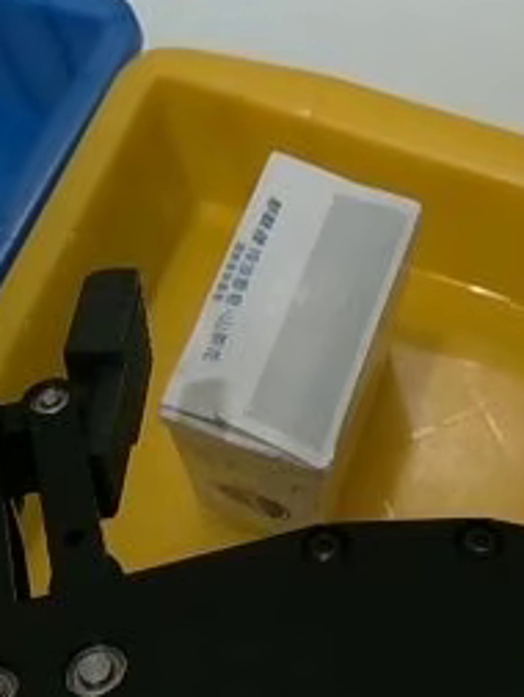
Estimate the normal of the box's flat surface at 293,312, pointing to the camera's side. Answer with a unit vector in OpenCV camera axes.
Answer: [-0.05, -0.29, -0.95]
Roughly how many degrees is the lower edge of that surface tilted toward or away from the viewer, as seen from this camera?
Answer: toward the viewer by 19 degrees
